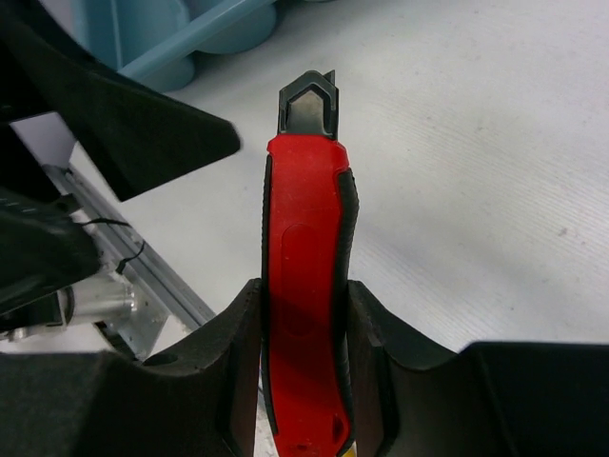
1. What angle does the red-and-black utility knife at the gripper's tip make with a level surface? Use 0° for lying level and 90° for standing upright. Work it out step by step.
Ends: upper column 308, row 70; lower column 304, row 456
Axis, lower to upper (right, down, forward): [0.01, -0.99, -0.14]
Up: [-0.51, -0.03, -0.86]
Result: 8 deg
